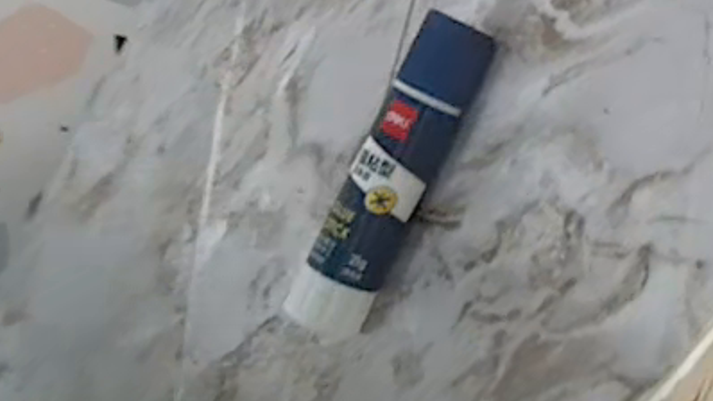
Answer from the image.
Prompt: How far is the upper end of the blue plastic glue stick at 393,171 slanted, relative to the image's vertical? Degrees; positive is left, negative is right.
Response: -26

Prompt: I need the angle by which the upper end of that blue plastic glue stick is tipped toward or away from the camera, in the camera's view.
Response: toward the camera by 6°

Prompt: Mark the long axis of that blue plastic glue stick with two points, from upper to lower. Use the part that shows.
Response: 466,24 and 314,332

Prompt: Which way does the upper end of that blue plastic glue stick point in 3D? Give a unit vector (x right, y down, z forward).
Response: (0.43, -0.89, -0.13)

